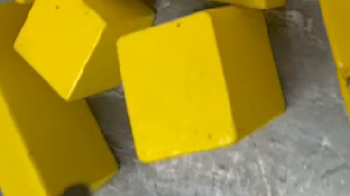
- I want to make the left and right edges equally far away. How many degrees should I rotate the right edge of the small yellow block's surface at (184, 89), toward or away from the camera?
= Turn it away from the camera by 30 degrees
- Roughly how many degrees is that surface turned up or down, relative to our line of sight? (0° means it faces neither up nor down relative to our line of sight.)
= Down by 12 degrees
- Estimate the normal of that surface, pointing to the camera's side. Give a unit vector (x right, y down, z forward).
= x=-0.51, y=0.19, z=-0.84
